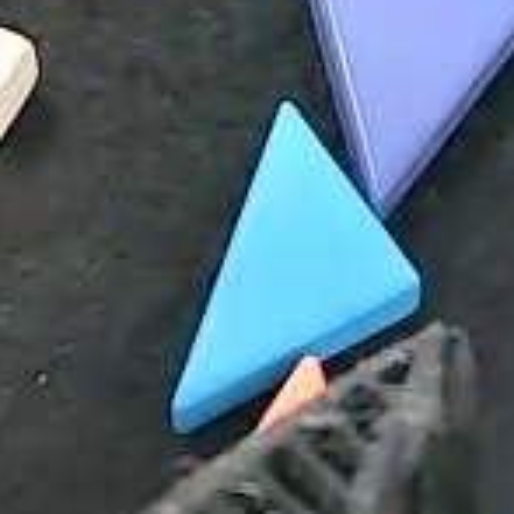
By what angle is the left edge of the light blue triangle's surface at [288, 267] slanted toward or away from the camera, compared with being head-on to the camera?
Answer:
4 degrees away
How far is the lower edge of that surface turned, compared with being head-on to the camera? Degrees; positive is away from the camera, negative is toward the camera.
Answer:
-29
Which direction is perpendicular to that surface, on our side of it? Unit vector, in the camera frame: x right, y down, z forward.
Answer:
(-0.08, -0.49, -0.87)
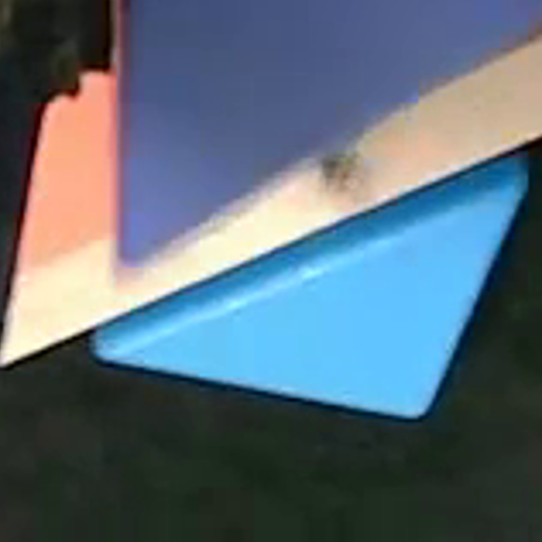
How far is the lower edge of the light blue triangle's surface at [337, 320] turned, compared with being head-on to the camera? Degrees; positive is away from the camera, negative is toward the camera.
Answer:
49
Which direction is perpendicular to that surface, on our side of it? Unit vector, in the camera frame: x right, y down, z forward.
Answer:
(-0.05, 0.74, -0.67)
